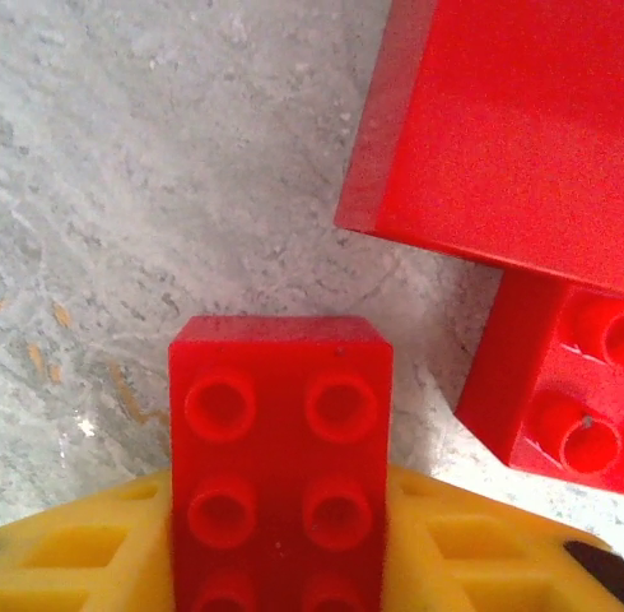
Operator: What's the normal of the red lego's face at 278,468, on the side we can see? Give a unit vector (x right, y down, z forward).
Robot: [0.10, 0.14, -0.99]
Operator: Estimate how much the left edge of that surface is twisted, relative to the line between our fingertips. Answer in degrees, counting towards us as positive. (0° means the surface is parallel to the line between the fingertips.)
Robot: 1
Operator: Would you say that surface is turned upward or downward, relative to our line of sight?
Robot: Down.
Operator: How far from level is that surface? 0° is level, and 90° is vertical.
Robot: 2°.
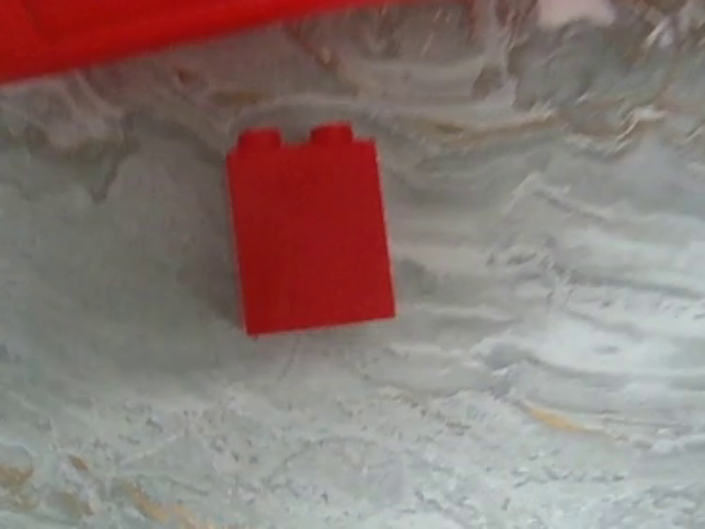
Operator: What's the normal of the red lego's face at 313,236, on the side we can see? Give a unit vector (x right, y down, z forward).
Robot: [0.16, -0.06, -0.99]
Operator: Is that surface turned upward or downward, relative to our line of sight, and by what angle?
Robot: Up by 5°.
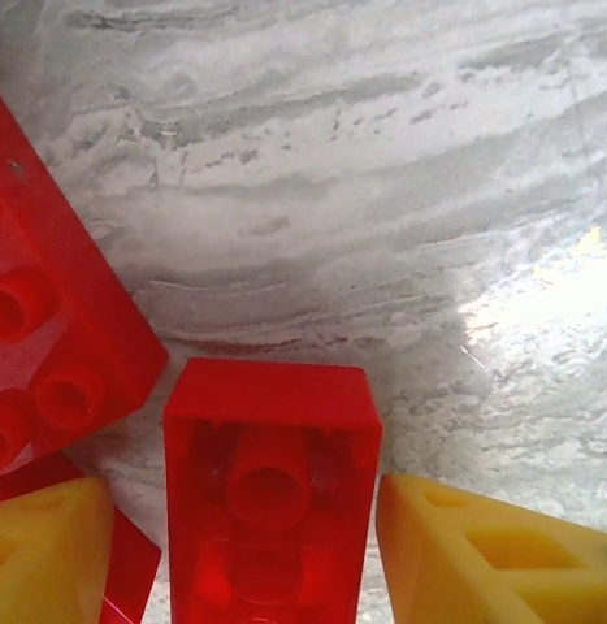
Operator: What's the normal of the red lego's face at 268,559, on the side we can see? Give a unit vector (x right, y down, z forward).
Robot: [-0.05, 0.30, -0.95]
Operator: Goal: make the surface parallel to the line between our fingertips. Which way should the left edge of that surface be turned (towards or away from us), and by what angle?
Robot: Turn it towards us by 9°.
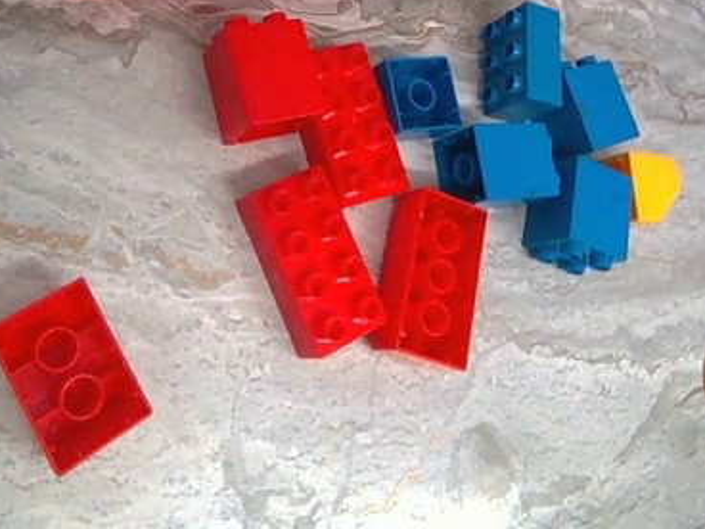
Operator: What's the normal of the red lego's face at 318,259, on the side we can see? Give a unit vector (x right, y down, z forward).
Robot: [0.40, -0.08, -0.91]
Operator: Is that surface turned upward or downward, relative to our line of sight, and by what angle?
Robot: Up by 5°.
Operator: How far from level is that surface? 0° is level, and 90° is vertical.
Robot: 4°.
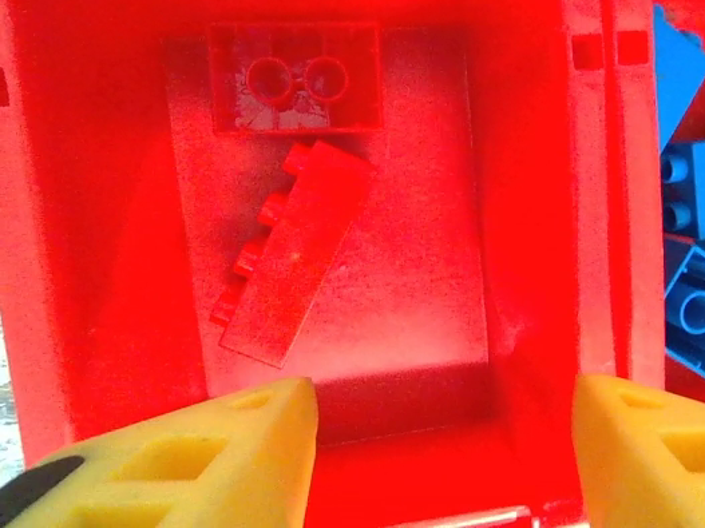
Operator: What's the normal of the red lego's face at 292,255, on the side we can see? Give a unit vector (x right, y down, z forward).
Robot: [0.07, 0.22, -0.97]
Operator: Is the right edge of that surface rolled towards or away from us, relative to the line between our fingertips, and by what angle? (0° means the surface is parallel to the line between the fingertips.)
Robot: Away by 14°.
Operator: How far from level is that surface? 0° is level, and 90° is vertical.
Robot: 3°.
